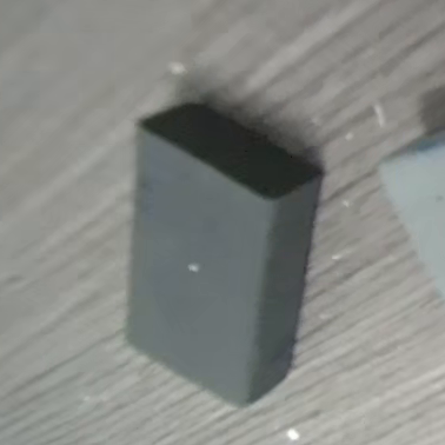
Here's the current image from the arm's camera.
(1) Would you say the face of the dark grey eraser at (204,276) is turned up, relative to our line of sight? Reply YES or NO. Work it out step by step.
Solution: Normal (right, down, forward): [-0.73, 0.42, -0.54]
Result: NO
